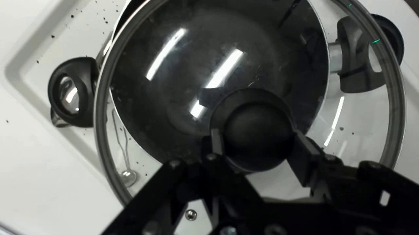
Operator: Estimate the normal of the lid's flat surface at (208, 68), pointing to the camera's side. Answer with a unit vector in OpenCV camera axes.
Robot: (0.00, 0.16, -0.99)
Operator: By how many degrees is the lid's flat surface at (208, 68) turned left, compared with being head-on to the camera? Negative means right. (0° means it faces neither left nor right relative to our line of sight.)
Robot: 0
